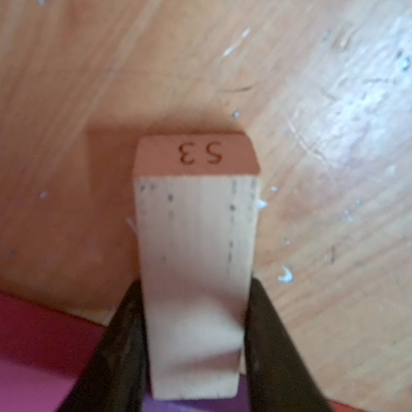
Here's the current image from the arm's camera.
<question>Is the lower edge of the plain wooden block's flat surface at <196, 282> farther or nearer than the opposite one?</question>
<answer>Farther.</answer>
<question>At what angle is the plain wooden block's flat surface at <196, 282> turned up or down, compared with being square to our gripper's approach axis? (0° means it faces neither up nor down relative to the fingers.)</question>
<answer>2° up.</answer>
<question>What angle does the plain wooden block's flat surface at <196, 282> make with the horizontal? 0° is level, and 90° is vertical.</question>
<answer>1°.</answer>
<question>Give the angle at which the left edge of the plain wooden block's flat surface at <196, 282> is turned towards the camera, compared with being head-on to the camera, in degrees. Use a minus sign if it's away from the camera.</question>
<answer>3</answer>
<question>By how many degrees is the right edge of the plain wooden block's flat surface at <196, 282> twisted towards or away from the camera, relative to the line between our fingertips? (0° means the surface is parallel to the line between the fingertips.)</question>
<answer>2° away.</answer>
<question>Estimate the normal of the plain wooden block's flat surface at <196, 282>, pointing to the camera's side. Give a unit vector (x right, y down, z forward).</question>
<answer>[0.06, 0.64, -0.76]</answer>
